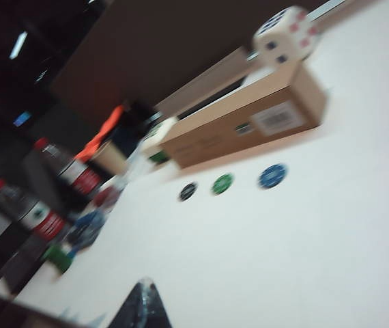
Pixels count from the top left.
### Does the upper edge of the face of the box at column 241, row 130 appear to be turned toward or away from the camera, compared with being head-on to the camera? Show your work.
Normal (right, down, forward): (-0.45, 0.69, -0.57)
Result: Toward

